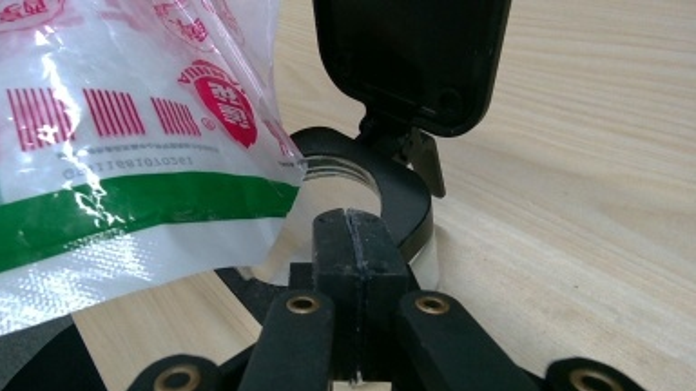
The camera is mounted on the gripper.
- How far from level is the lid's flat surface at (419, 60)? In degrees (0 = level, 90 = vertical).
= 79°
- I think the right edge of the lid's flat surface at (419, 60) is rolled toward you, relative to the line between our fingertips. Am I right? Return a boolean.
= True
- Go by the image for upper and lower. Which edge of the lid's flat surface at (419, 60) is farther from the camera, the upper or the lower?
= Lower
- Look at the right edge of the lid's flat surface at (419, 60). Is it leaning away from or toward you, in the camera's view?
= Toward
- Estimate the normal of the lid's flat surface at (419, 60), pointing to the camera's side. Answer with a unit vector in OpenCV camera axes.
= [-0.73, 0.52, -0.43]
